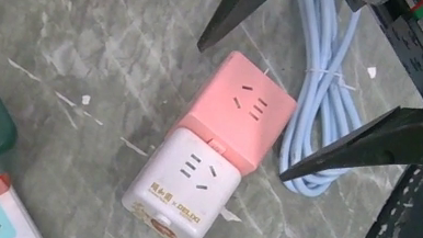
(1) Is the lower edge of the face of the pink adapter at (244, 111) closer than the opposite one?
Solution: Yes
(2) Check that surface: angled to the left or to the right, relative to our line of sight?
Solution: To the right
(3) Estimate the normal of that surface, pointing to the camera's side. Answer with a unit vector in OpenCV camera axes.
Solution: [0.35, -0.34, -0.87]
